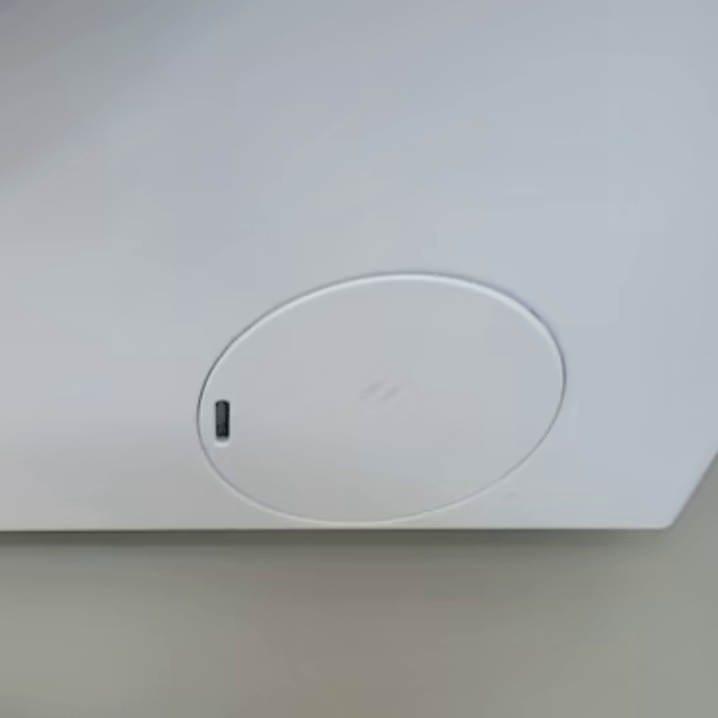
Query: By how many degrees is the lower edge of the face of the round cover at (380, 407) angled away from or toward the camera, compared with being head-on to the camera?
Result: 49 degrees away
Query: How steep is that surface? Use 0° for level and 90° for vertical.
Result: 89 degrees
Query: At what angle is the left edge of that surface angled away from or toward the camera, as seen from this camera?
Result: 2 degrees toward
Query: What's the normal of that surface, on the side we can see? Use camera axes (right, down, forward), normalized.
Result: x=0.01, y=0.72, z=-0.69
